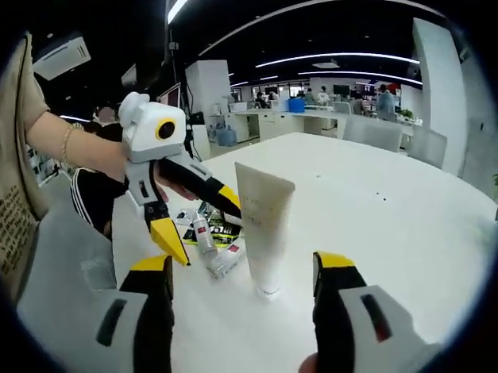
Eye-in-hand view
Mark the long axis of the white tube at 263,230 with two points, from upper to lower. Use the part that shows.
261,161 and 263,298
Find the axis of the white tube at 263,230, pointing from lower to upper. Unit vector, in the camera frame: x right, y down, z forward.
x=-0.07, y=-0.91, z=-0.40
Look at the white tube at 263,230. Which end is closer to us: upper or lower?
upper
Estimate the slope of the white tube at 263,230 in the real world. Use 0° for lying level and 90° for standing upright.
85°
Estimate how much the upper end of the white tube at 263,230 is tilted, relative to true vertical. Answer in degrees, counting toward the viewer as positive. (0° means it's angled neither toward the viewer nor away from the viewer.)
-5
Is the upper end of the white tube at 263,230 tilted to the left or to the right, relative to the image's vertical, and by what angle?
left by 1°
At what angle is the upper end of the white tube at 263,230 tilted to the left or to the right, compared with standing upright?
right by 2°
